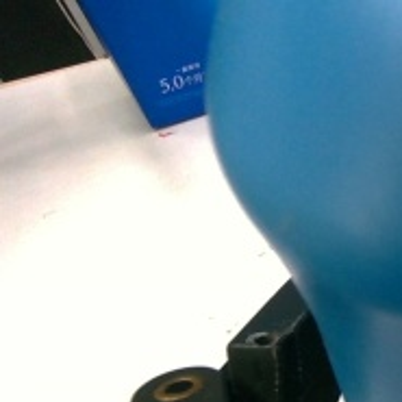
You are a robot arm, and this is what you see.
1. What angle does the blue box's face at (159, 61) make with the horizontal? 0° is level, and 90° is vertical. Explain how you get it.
Normal (right, down, forward): [0.22, 0.43, -0.87]
Up: [-0.36, -0.79, -0.50]
Result: 89°.
